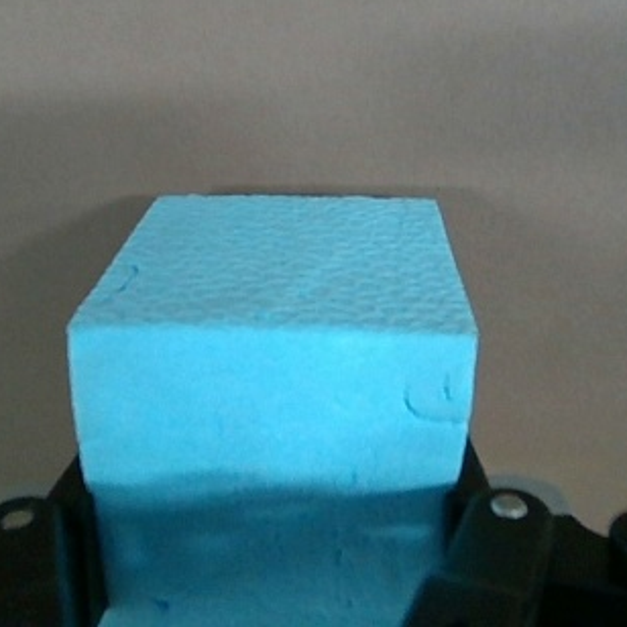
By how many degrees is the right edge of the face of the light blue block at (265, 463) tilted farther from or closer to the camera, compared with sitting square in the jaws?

closer by 1°

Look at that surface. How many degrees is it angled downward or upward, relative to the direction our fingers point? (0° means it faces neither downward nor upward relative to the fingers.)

down by 9°

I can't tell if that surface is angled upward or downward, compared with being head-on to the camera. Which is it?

down

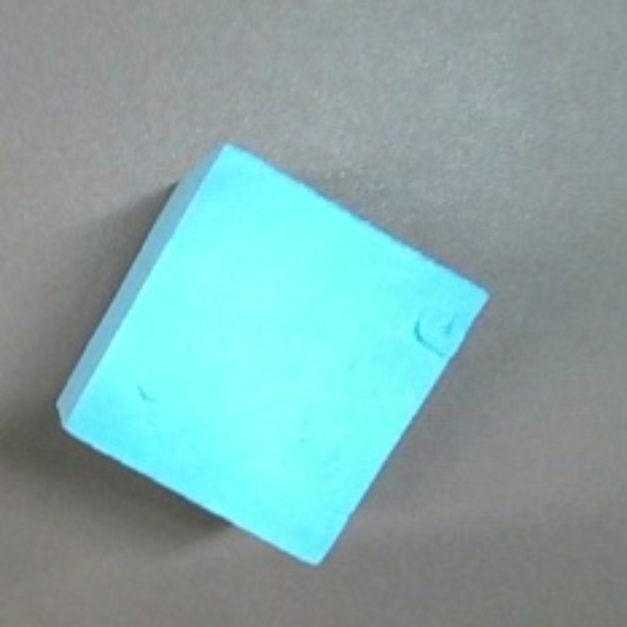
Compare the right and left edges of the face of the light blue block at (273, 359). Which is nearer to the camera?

left

